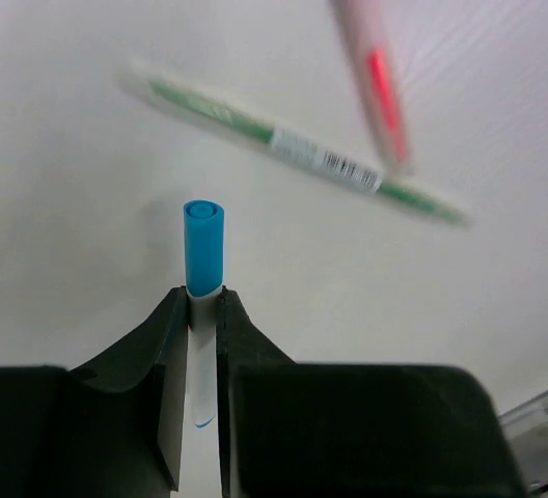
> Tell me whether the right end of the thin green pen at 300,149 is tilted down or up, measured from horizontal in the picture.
Down
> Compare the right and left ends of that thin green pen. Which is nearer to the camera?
Left
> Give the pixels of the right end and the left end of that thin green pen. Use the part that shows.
463,223 and 146,81
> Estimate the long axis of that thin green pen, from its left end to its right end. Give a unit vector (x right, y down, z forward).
x=0.86, y=0.31, z=0.40
